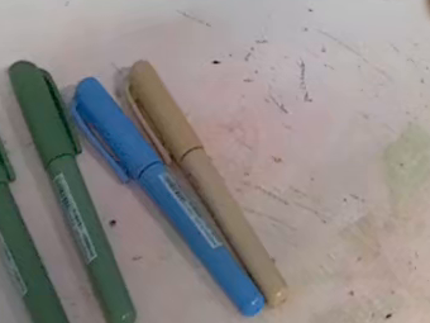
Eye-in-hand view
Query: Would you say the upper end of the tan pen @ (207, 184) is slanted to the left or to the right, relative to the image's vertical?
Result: left
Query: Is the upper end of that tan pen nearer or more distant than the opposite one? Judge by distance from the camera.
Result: more distant
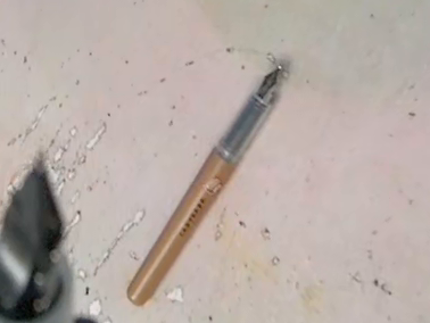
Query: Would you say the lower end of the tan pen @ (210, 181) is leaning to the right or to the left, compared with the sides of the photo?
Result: left
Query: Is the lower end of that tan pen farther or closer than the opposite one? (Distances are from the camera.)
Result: farther
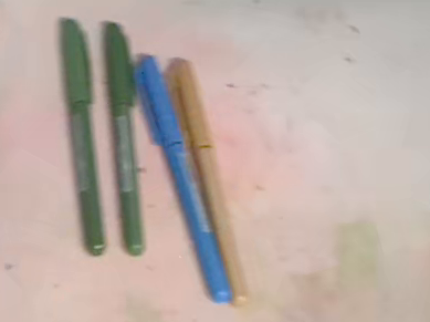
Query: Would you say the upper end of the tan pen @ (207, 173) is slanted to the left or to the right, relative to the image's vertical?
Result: left
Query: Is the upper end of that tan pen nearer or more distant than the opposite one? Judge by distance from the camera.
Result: more distant
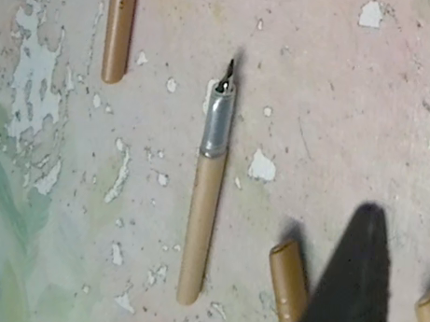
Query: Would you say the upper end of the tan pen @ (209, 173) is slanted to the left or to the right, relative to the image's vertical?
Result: right
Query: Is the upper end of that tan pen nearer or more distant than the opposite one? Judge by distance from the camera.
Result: nearer
